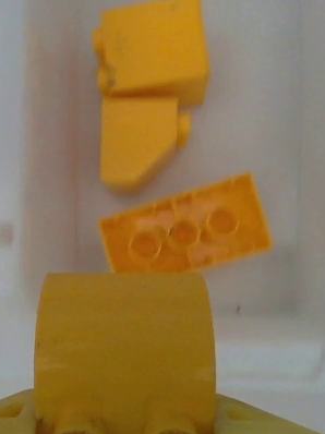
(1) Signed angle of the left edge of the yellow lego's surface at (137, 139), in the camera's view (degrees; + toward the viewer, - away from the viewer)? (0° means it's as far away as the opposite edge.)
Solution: -3
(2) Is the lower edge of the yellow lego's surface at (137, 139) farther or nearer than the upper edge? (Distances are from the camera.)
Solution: nearer
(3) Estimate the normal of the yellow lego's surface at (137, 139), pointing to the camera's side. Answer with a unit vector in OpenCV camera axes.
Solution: [0.00, -0.08, -1.00]
